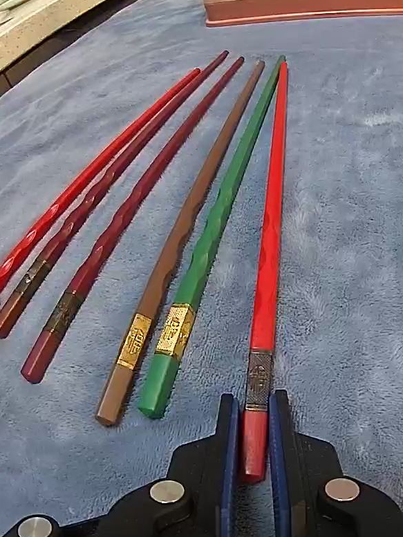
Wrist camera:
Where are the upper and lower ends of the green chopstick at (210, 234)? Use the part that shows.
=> (283, 56) and (146, 416)
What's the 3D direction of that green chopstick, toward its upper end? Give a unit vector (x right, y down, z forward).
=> [0.28, -0.77, 0.57]
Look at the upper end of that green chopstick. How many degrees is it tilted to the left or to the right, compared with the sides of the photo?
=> Right by 21 deg.
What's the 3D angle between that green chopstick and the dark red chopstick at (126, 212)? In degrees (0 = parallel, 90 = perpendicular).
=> 6 deg.
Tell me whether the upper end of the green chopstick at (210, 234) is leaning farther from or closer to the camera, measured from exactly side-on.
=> Farther.
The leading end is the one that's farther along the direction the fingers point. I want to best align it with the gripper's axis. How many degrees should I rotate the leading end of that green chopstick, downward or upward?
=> Turn it down by 42 deg.
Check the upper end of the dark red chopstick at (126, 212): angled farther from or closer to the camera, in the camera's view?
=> Farther.
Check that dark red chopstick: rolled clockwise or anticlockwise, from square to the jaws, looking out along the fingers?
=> Clockwise.
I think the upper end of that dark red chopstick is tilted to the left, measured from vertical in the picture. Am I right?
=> No.
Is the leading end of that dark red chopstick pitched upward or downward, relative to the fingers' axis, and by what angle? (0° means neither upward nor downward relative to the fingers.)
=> Up by 44 deg.
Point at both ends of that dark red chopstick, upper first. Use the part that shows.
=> (242, 57) and (28, 380)
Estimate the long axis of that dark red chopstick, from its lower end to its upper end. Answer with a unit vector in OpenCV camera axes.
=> [0.37, -0.77, 0.51]
